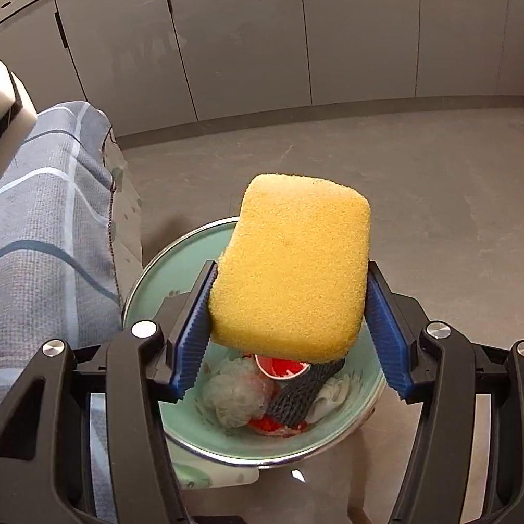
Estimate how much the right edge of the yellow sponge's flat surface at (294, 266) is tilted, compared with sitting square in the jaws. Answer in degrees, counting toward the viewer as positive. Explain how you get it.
Normal (right, down, forward): (-0.12, -0.45, -0.88)
Line between the fingertips: (1.00, 0.01, -0.08)
Result: 3
